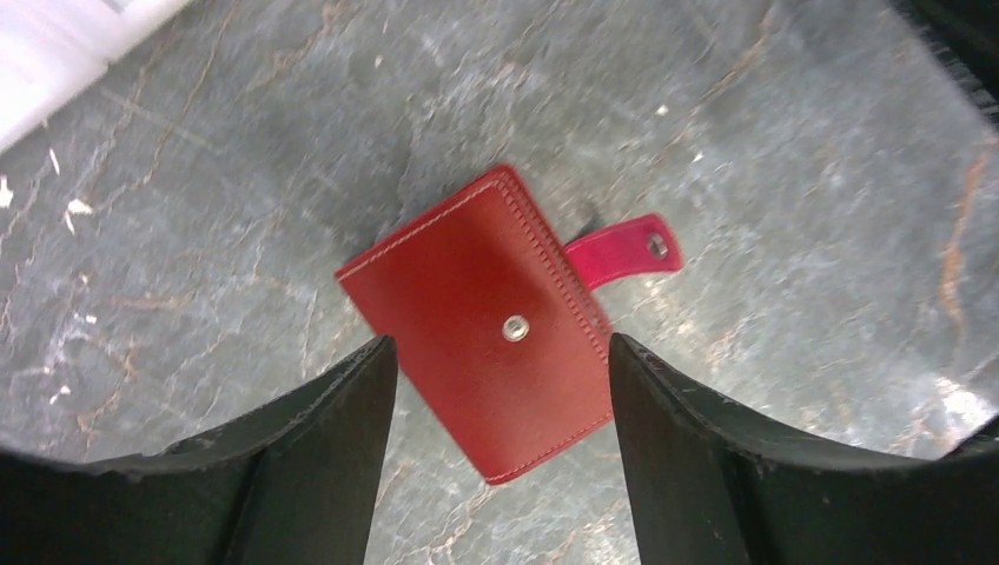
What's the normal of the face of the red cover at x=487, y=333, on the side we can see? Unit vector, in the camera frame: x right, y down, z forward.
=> (0.02, 0.19, -0.98)
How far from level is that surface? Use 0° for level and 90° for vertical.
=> 3°
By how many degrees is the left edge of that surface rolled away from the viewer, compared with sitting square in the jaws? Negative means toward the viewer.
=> -2
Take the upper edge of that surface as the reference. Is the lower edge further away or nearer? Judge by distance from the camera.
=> further away
